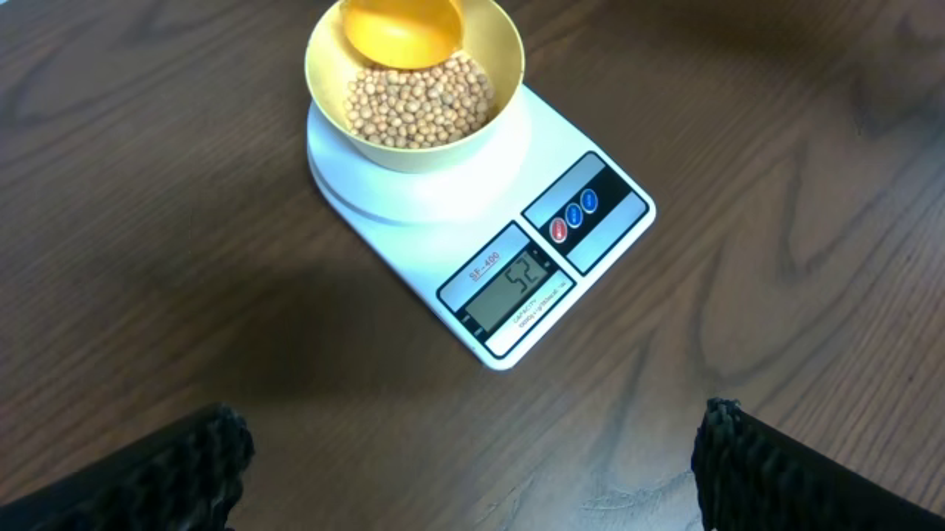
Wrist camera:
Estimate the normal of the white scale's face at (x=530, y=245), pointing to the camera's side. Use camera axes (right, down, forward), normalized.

[0.08, -0.26, -0.96]

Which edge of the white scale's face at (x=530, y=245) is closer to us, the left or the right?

Left

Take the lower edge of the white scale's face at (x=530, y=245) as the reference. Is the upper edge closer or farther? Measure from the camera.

Farther

